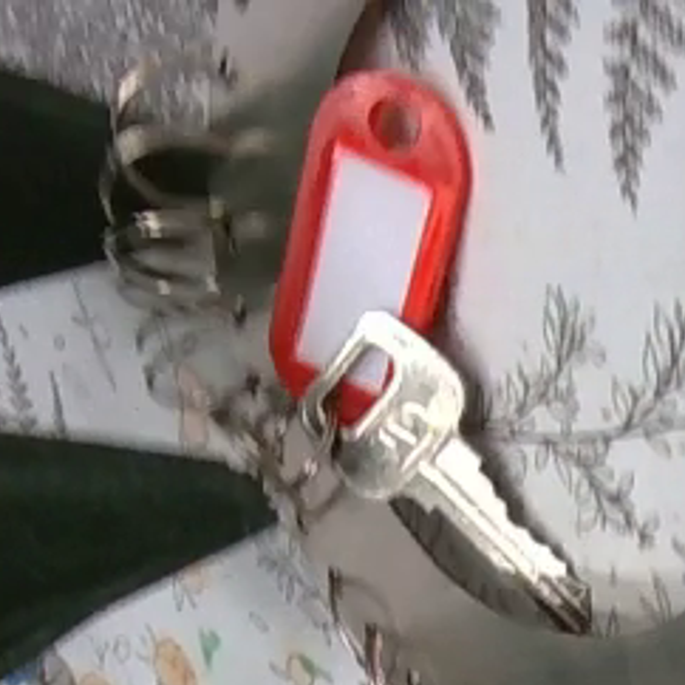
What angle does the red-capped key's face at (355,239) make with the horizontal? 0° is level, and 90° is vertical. 16 degrees
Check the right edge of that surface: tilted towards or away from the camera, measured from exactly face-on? towards
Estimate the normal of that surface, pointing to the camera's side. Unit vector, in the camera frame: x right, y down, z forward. (-0.62, 0.18, -0.76)
